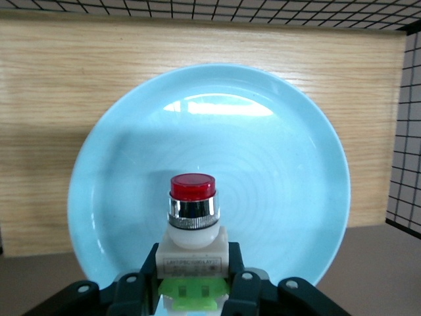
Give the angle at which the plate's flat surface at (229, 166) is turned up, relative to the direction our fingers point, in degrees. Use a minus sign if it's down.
-5

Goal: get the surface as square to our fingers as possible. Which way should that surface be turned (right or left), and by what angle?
turn it 11° left

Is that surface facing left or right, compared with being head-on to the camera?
right

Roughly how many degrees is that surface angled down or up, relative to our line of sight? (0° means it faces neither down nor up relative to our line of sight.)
11° down

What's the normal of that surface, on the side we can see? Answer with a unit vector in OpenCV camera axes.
(0.19, 0.16, -0.97)

